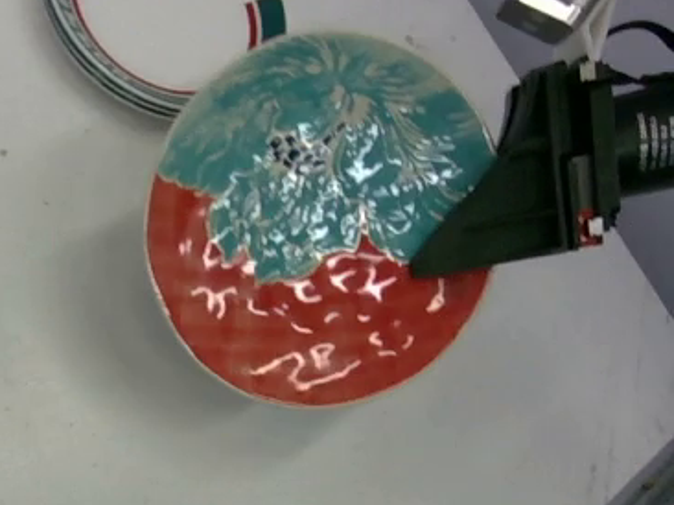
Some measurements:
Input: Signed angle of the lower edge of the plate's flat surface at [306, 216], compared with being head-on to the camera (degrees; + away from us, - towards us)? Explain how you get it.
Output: Normal (right, down, forward): [0.41, -0.05, -0.91]
Result: -6
